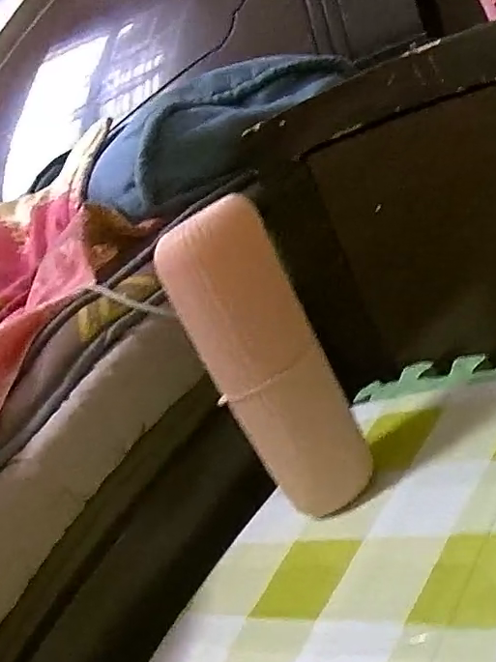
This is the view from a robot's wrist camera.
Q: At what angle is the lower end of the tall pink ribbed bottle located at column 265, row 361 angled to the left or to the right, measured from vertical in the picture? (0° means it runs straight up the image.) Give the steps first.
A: Ends: lower column 349, row 506; upper column 191, row 215
Result: To the right by 28°.
